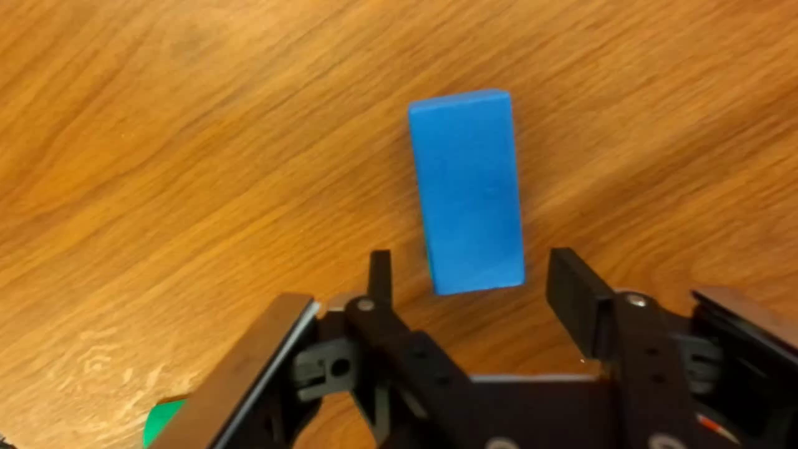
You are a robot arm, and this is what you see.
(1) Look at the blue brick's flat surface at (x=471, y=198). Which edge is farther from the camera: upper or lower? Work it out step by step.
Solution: Normal (right, down, forward): (-0.07, 0.32, -0.94)
Result: The lower edge
